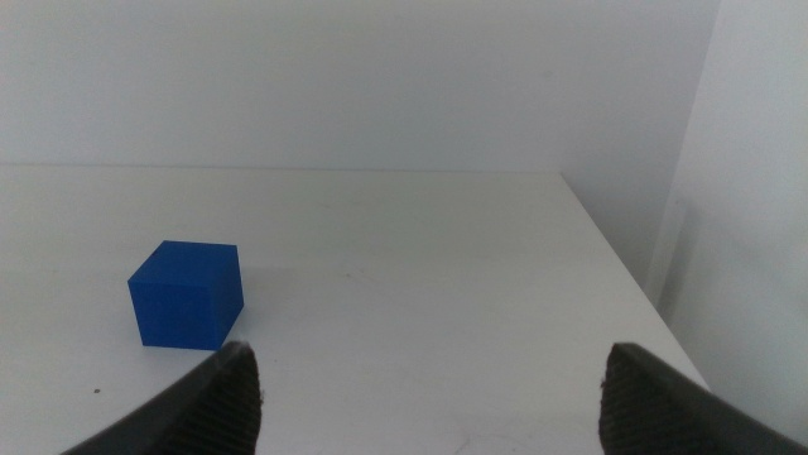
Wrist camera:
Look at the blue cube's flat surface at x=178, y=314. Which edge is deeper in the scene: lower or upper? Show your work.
Normal (right, down, forward): (-0.04, 0.46, -0.89)
Result: lower
